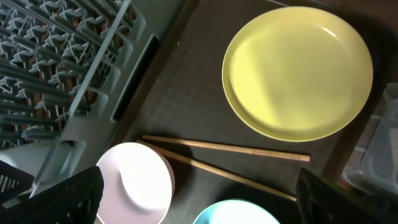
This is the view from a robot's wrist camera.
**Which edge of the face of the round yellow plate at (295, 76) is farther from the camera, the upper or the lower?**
upper

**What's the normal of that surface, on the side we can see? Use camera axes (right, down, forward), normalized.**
x=-0.22, y=-0.14, z=-0.97

